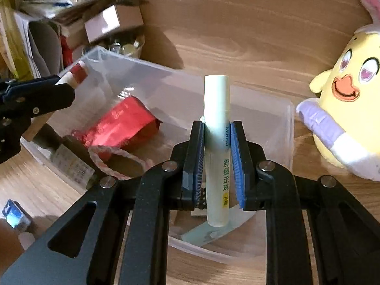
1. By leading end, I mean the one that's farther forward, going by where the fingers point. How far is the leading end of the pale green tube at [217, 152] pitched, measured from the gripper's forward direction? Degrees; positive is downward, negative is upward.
-73
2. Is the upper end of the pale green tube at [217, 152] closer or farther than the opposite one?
closer
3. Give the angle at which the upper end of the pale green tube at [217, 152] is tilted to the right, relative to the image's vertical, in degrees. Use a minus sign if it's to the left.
0
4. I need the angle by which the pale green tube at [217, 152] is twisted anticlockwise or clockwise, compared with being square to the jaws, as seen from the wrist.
0°
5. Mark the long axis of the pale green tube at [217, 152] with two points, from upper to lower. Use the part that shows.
[217, 75] and [216, 227]
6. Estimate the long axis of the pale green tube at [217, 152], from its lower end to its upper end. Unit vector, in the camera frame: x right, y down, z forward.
x=-0.01, y=-0.96, z=-0.28
